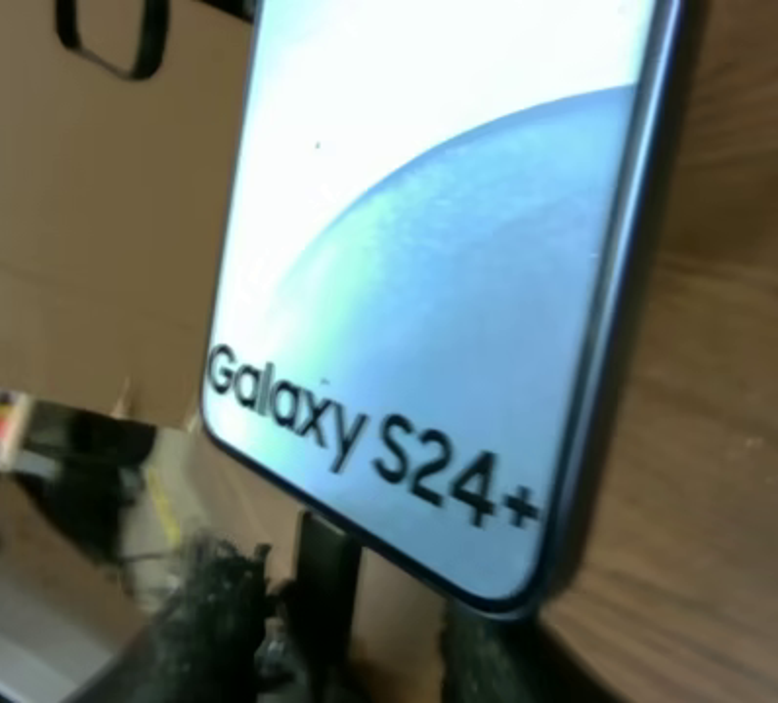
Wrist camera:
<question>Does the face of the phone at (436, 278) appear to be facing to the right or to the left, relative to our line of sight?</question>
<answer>Left</answer>
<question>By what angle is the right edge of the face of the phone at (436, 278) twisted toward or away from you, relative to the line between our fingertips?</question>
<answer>Toward by 45 deg</answer>
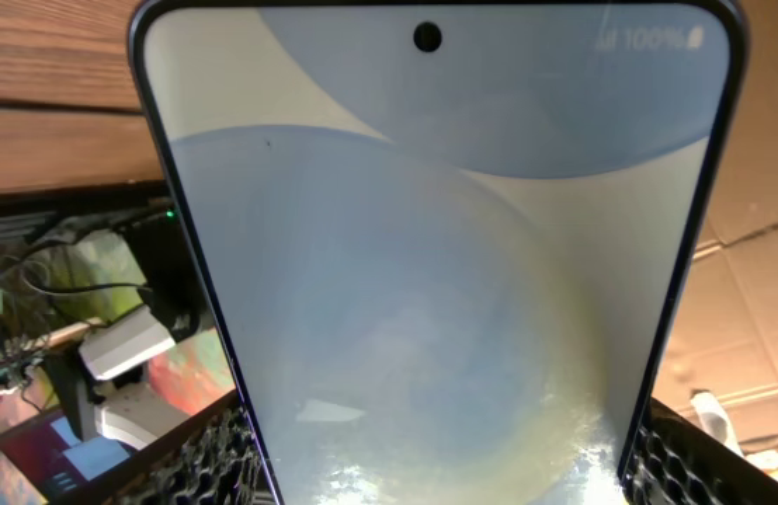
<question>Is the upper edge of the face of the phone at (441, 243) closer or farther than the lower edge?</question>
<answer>Closer</answer>
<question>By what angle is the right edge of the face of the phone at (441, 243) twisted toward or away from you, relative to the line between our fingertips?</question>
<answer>Toward by 1 deg</answer>
